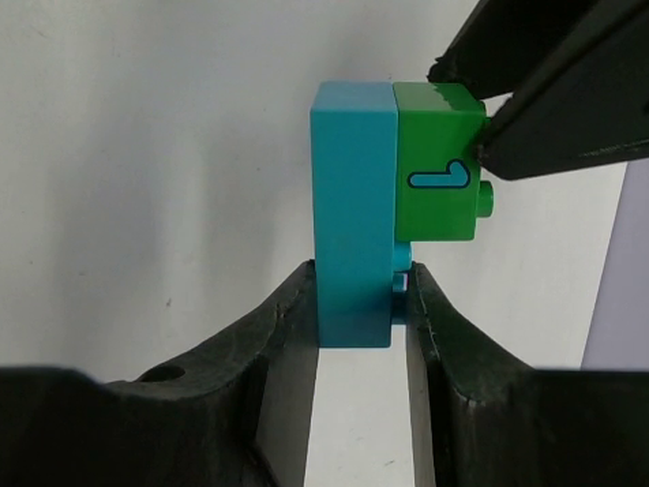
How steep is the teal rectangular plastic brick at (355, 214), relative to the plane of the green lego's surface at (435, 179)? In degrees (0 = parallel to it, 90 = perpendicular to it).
1°

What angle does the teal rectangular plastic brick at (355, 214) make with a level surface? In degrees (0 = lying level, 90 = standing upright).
4°

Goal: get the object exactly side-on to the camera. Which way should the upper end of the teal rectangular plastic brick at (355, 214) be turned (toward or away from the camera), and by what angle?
turn it away from the camera by 27°

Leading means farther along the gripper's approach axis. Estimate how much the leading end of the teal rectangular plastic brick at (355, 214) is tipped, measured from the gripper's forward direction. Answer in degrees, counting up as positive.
64

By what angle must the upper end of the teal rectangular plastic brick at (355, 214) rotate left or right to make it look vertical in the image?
0°

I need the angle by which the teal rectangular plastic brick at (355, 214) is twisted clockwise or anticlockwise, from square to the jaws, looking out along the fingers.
clockwise by 1°

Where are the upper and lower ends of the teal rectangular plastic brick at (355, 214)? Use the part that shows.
(355, 83) and (356, 347)

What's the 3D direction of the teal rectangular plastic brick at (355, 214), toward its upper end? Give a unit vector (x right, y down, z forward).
(-0.03, -0.88, -0.47)

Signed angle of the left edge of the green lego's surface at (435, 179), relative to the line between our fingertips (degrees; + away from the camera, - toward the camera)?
-5

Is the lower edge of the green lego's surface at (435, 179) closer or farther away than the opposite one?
farther away

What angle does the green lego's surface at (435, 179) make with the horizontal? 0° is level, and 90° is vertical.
39°

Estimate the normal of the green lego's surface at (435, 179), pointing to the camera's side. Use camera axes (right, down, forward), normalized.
(-0.02, 0.45, -0.89)

